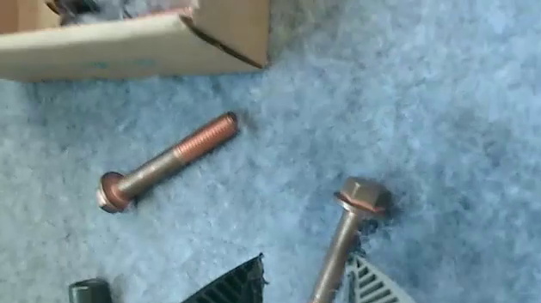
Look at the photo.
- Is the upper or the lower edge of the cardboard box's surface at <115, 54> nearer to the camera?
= The upper edge
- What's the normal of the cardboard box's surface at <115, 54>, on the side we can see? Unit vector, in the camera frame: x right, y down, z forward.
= (-0.05, 1.00, -0.01)
